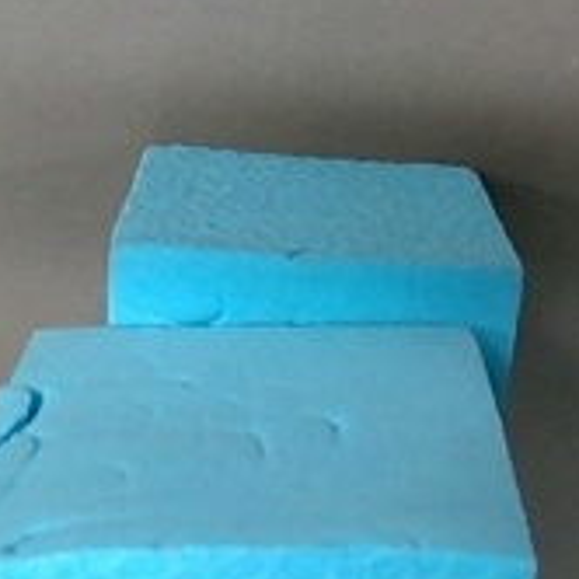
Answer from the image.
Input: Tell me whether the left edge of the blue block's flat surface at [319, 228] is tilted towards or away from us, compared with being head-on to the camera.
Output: towards us
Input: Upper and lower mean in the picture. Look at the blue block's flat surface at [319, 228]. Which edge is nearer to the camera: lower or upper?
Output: the lower edge
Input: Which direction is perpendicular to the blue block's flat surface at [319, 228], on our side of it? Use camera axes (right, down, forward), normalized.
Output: [0.08, -0.94, -0.34]
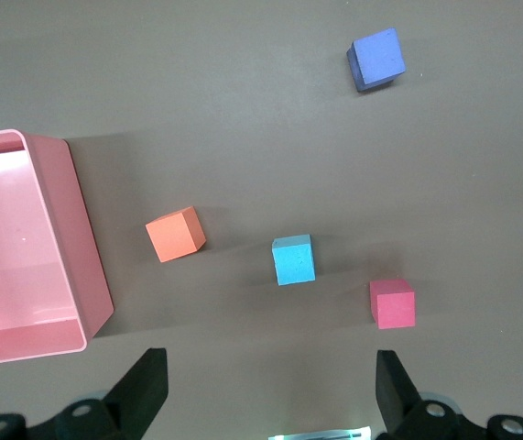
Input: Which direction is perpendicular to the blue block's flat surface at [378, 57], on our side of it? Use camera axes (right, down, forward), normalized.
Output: [-0.12, 0.24, -0.96]
